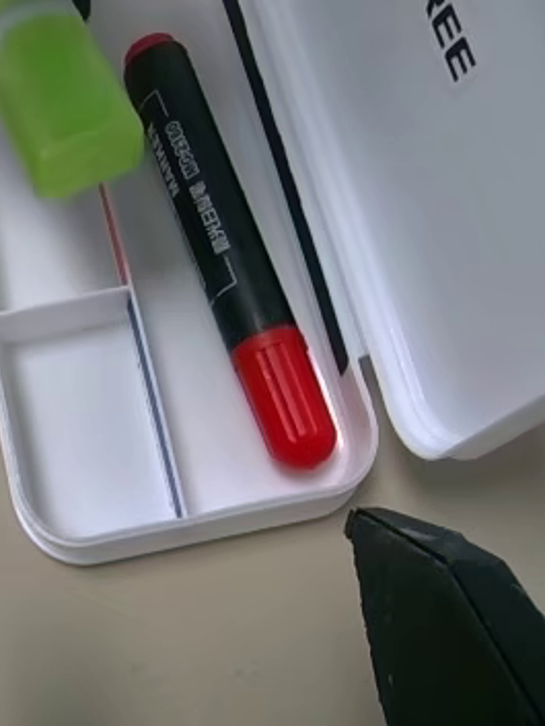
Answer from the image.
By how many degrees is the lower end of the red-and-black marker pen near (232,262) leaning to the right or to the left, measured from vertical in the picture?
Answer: 22 deg right
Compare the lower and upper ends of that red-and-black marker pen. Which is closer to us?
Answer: lower
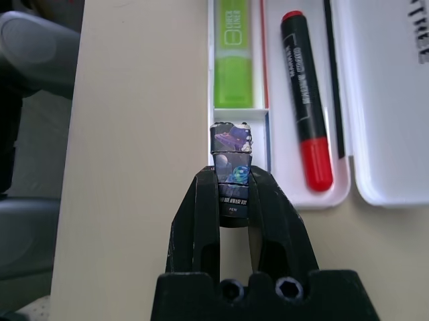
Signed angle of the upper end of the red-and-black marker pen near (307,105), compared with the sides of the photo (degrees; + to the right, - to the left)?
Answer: -9
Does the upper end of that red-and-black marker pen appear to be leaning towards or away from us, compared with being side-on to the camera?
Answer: away
